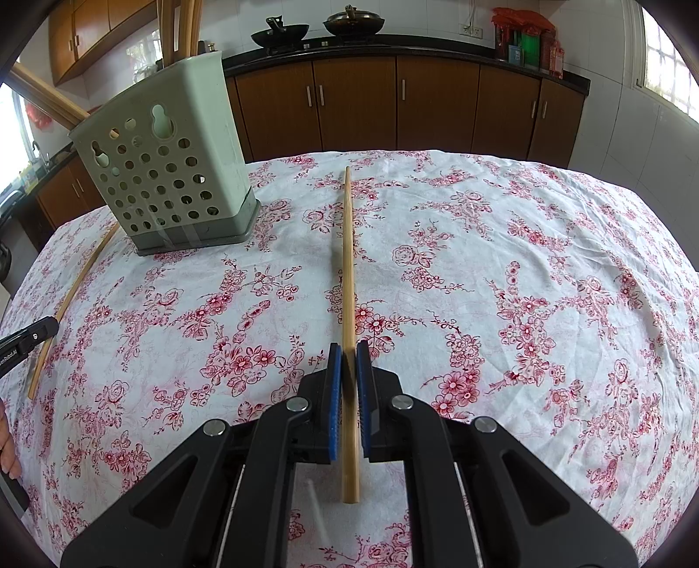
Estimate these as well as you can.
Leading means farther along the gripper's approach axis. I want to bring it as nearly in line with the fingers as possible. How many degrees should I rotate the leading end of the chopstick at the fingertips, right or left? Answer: Turn it right by 1°.
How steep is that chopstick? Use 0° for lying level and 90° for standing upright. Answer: 1°.
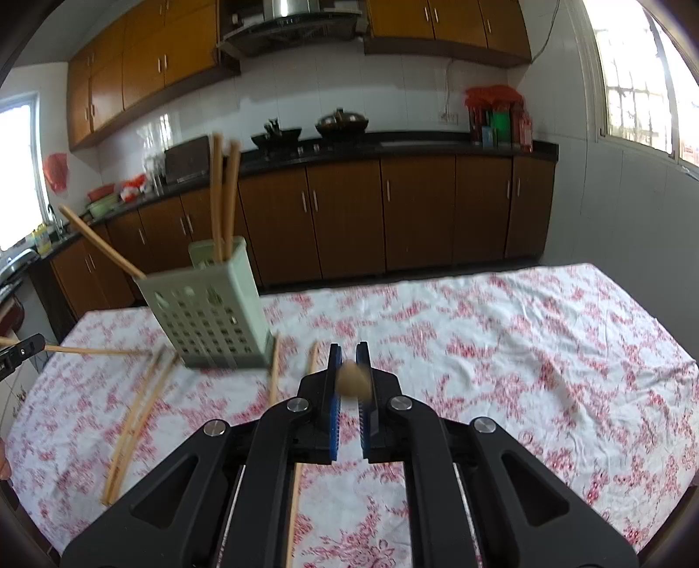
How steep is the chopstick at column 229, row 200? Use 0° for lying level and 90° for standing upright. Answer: 62°.
